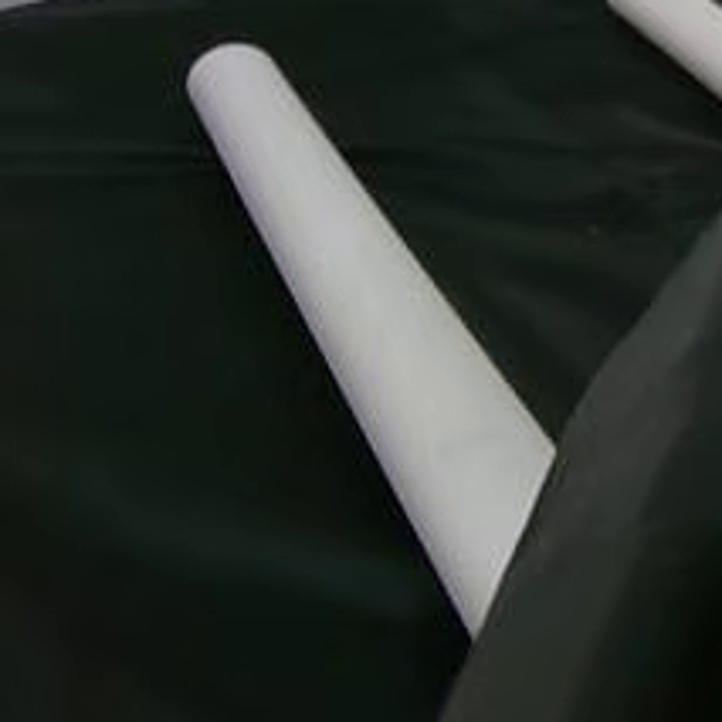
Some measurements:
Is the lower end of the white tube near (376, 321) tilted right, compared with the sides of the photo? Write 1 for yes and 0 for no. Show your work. Ends: lower (528, 593); upper (223, 45)
Result: 1
